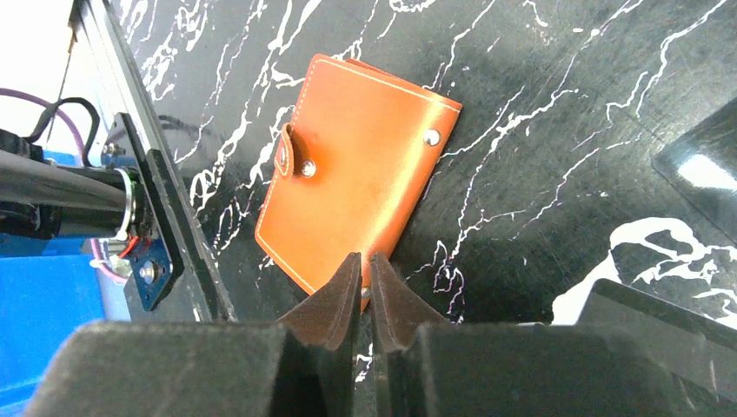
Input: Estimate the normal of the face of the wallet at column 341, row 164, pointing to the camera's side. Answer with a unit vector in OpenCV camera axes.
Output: [-0.60, -0.01, -0.80]
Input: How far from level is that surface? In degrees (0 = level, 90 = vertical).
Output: 2°
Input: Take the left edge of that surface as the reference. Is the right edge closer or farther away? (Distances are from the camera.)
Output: Closer
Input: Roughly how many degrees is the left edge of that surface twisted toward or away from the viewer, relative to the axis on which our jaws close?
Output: 37° away
